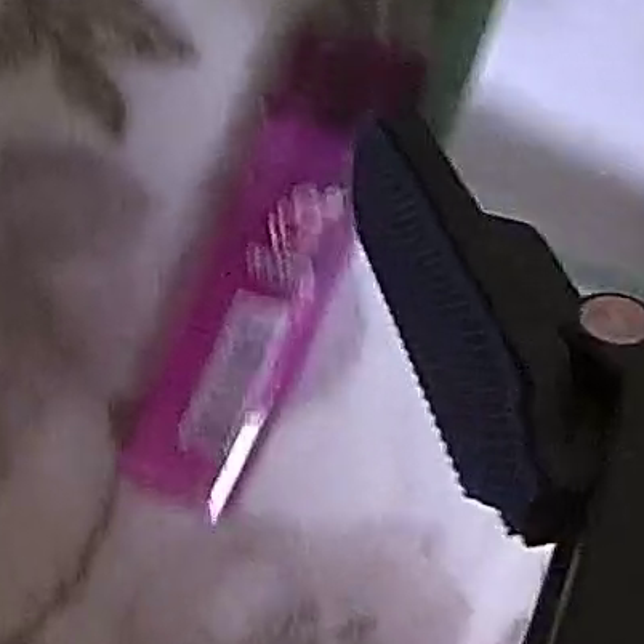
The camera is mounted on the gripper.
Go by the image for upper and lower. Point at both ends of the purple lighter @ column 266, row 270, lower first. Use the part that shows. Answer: column 168, row 503 and column 352, row 30
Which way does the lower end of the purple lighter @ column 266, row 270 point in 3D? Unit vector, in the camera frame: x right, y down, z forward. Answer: x=-0.34, y=0.90, z=0.26
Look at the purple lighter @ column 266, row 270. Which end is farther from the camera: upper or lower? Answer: lower
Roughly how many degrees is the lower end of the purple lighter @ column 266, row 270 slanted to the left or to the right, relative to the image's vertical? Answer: left by 21°
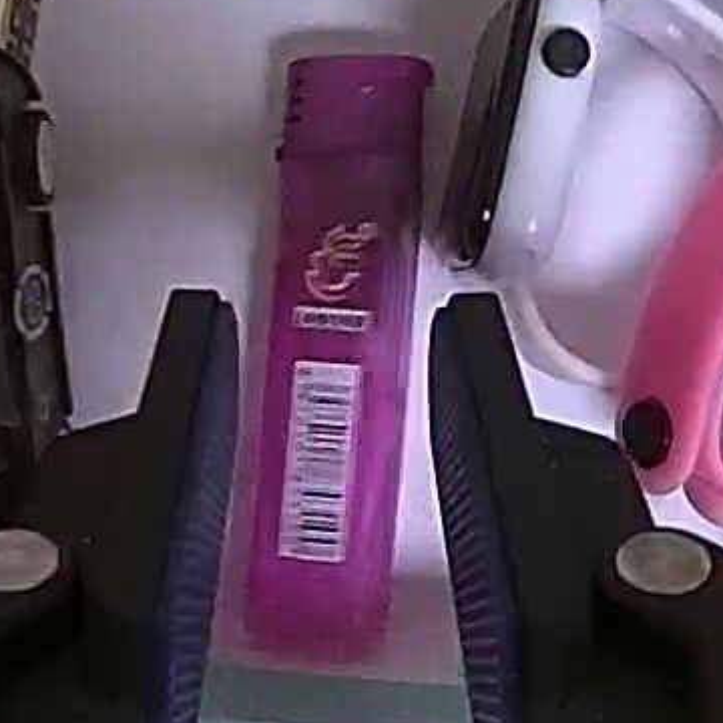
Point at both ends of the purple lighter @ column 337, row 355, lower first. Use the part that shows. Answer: column 318, row 656 and column 354, row 52
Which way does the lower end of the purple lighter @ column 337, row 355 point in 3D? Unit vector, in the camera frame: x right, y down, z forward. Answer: x=-0.06, y=1.00, z=0.00
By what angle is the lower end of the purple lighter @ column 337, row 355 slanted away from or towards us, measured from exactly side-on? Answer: 0°
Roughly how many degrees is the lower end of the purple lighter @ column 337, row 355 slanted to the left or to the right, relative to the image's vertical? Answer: left by 3°
